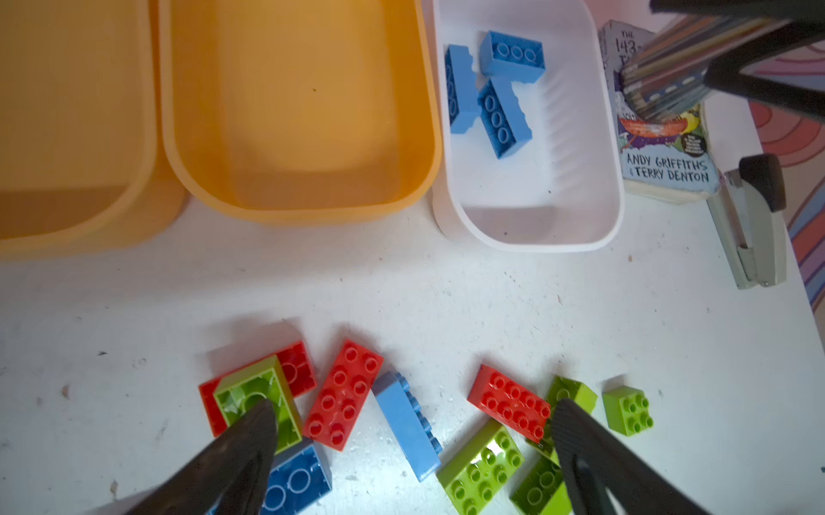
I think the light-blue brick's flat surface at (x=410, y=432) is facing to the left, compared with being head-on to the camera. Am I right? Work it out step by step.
Normal (right, down, forward): x=0.23, y=-0.16, z=-0.96
Result: no
